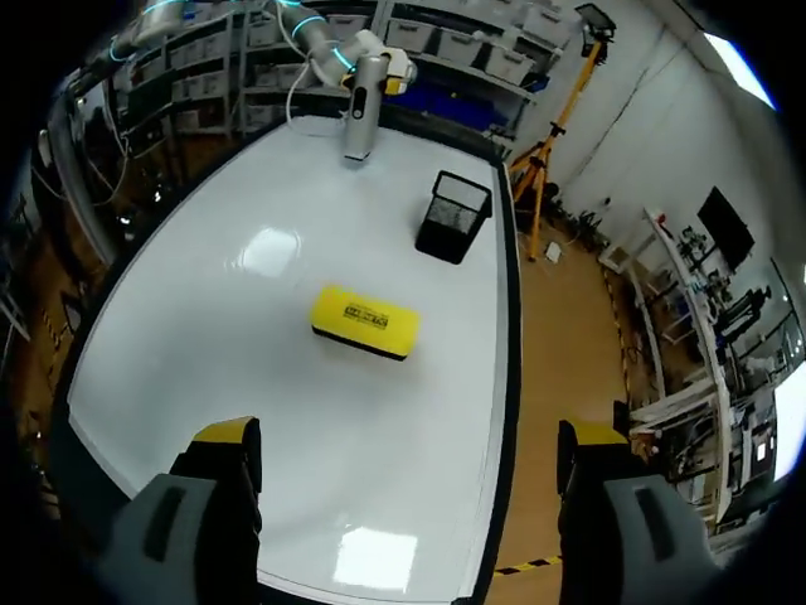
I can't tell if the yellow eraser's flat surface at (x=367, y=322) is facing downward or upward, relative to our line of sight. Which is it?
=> Up
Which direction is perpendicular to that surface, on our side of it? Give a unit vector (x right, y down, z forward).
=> (0.17, -0.47, -0.86)
